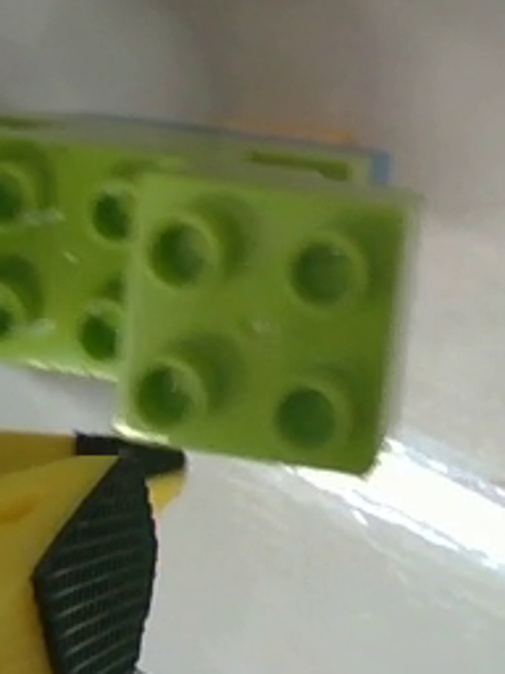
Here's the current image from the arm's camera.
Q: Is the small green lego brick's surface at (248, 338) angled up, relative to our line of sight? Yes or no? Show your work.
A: Normal (right, down, forward): [-0.25, 0.26, -0.93]
Result: no
